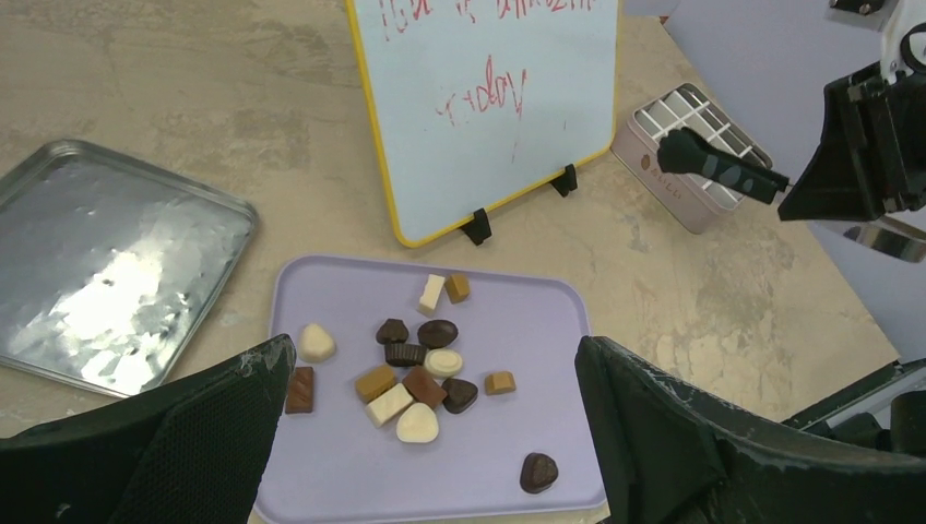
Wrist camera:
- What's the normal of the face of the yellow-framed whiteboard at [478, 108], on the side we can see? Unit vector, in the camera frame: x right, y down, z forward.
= x=0.66, y=0.33, z=-0.68
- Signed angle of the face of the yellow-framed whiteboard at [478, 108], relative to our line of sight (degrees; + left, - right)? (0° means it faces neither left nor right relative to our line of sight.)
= -43
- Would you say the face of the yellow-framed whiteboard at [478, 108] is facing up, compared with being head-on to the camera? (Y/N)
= N
